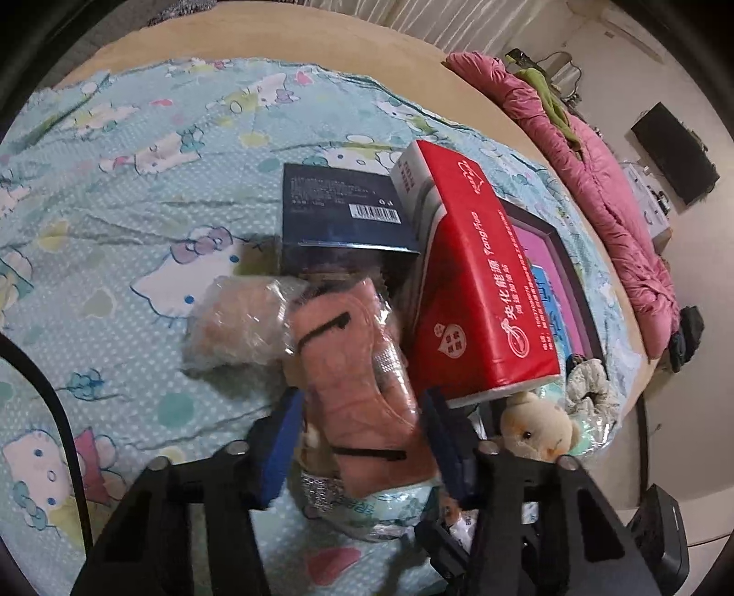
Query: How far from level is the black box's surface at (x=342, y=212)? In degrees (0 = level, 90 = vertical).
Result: 4°.
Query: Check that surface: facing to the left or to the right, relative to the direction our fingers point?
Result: To the right.
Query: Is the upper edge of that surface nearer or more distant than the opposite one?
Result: More distant.
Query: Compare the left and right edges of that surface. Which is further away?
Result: The right edge.
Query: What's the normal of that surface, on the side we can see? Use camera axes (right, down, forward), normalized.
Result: [0.32, -0.48, -0.81]
